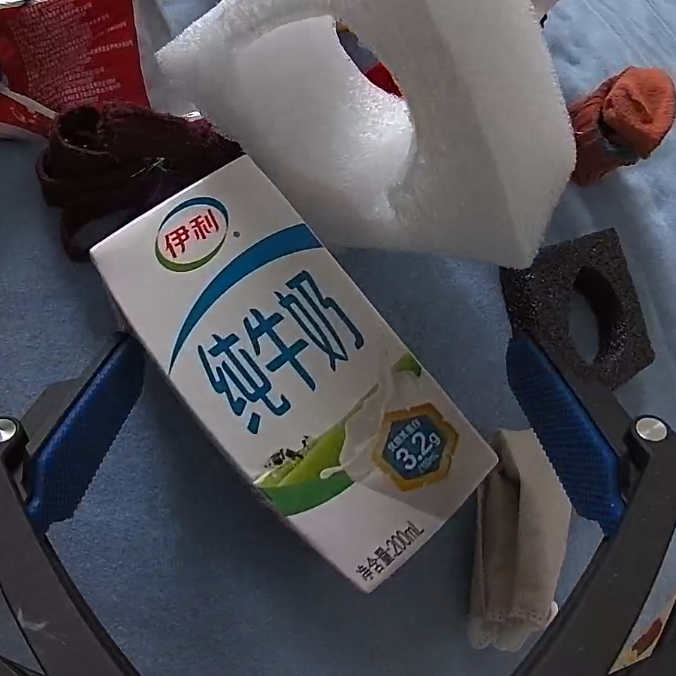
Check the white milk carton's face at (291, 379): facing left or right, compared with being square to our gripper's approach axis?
Right.
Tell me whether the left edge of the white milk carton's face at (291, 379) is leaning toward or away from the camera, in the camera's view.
Toward the camera.
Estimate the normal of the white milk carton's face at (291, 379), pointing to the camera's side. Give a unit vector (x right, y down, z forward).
[0.31, -0.15, -0.94]
